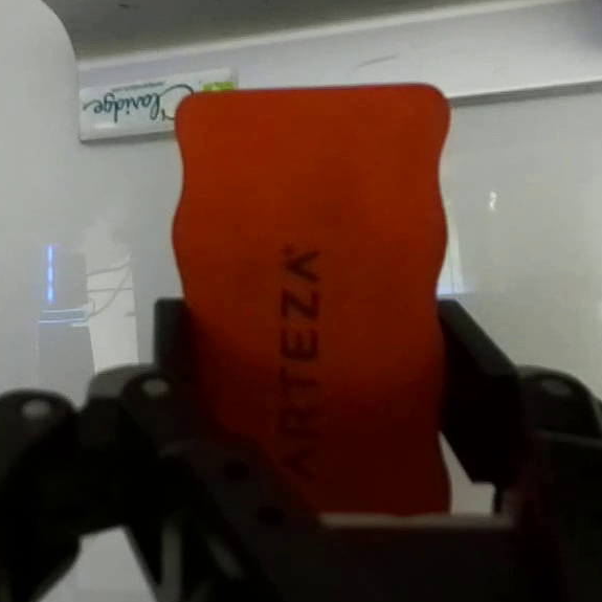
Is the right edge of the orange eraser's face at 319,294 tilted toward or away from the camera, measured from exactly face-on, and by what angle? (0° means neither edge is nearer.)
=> away from the camera by 2 deg
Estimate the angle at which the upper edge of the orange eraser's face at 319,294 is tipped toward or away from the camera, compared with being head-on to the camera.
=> toward the camera by 4 deg
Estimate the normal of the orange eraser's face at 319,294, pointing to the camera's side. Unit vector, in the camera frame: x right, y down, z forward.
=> x=0.02, y=0.08, z=-1.00
